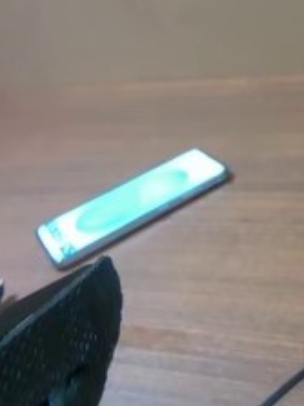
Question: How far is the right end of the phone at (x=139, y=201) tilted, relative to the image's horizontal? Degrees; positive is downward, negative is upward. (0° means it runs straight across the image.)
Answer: -28

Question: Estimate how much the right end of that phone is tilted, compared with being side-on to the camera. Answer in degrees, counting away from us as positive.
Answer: 8

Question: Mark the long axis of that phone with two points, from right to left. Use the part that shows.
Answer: (x=221, y=158) and (x=45, y=251)

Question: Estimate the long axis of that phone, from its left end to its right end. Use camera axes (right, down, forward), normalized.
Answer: (0.87, -0.47, 0.14)

